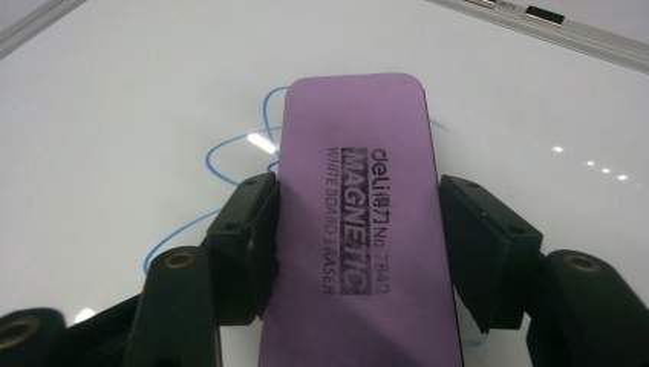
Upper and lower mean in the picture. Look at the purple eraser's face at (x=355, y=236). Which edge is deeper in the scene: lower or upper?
Upper.
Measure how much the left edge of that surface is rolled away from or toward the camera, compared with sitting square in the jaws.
Away by 5 deg.
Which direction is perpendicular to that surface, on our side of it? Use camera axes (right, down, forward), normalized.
[-0.09, -0.40, -0.91]
